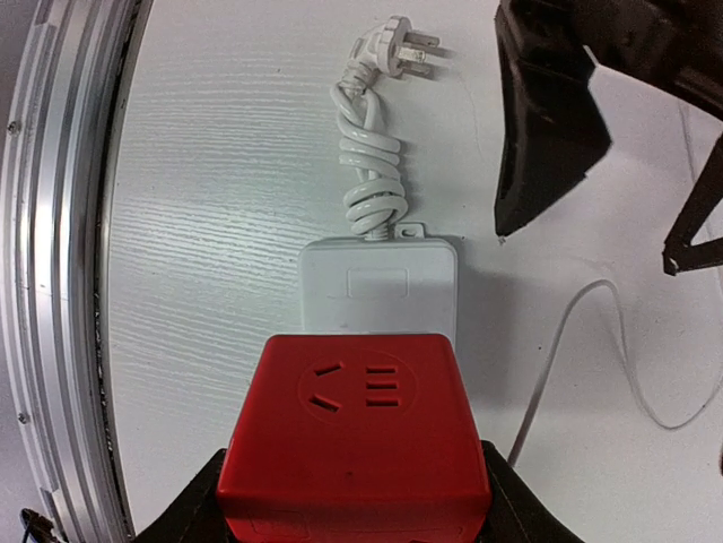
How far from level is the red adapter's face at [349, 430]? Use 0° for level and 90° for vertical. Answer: 74°
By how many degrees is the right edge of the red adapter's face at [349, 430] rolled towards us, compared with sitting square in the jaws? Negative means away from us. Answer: -1
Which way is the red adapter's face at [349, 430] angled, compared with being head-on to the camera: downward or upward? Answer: up
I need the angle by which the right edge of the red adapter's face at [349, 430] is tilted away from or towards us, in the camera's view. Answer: 0°
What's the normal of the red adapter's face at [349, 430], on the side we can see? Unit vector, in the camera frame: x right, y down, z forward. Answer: [0.01, -0.91, -0.41]
